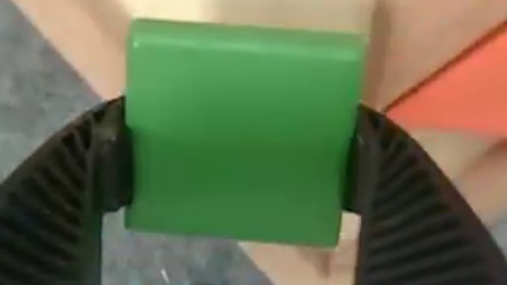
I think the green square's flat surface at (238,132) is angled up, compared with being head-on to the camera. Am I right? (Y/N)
N
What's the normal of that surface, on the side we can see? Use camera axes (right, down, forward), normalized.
x=0.00, y=0.45, z=-0.89
